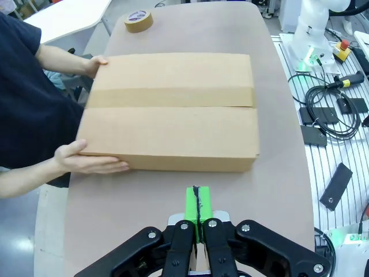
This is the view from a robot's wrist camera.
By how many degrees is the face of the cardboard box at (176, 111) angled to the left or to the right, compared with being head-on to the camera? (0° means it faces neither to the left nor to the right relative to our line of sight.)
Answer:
8° left
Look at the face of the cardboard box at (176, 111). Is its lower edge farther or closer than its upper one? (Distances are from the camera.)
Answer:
closer
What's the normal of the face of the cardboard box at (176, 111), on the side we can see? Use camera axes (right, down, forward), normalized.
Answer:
[-0.09, -0.38, -0.92]
